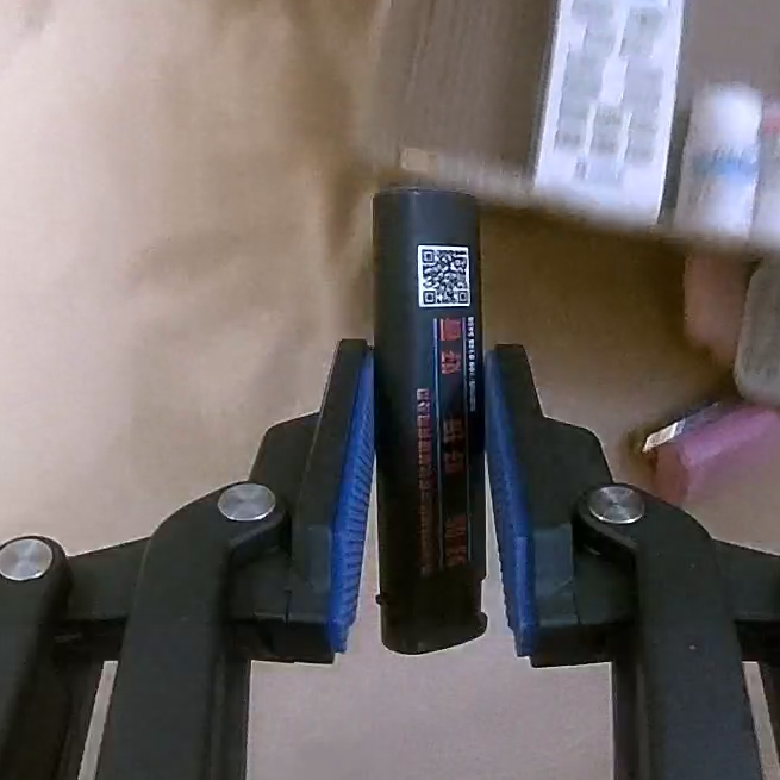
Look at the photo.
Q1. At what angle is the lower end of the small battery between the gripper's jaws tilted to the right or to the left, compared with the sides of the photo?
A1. 0 deg.

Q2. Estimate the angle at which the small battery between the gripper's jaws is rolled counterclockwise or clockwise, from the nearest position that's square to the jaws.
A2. 0 deg.

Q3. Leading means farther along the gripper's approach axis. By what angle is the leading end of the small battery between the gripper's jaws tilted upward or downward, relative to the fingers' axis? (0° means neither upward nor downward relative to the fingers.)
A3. 63 deg up.

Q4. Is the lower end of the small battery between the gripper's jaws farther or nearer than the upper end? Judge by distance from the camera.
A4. Farther.

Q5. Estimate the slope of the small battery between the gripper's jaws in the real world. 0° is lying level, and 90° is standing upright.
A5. 12 deg.

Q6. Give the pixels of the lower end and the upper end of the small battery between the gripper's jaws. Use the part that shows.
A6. (428, 653) and (429, 188)

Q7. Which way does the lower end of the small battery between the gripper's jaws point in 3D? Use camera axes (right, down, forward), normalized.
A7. (0.00, 1.00, 0.10)

